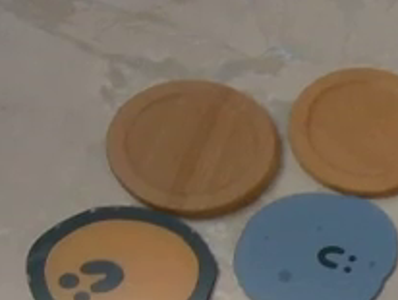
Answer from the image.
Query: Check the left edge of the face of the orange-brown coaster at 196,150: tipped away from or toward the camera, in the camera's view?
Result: Away.
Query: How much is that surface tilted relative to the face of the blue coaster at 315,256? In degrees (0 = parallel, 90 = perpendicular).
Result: 1°.
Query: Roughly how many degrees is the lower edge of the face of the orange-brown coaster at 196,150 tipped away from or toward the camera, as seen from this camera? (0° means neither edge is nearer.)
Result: Toward by 39°.
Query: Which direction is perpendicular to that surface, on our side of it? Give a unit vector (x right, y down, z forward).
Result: (-0.27, -0.61, -0.75)
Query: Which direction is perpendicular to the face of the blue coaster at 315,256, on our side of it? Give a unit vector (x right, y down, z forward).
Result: (-0.25, -0.61, -0.75)
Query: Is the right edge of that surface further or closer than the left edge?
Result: Closer.
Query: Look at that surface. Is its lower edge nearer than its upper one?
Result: Yes.
